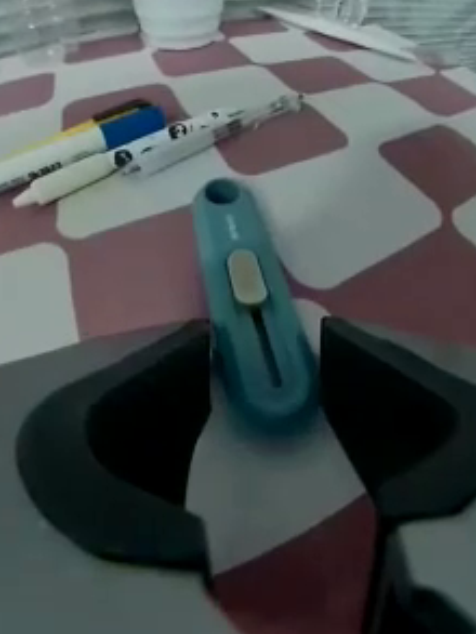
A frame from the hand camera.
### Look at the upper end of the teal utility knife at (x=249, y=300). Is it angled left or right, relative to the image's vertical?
Left

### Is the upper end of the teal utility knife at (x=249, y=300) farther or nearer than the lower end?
Farther

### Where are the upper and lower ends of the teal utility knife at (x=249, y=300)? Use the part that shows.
(x=221, y=179) and (x=284, y=431)

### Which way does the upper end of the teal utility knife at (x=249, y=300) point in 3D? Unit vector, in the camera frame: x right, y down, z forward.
x=-0.21, y=-0.91, z=0.35

